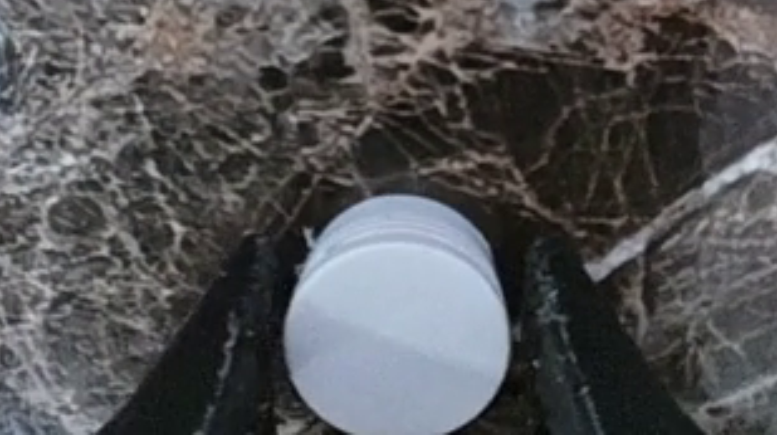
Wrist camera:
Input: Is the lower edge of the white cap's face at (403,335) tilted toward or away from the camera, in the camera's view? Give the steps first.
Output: Normal (right, down, forward): [-0.06, 0.24, -0.97]
Result: Away from the camera
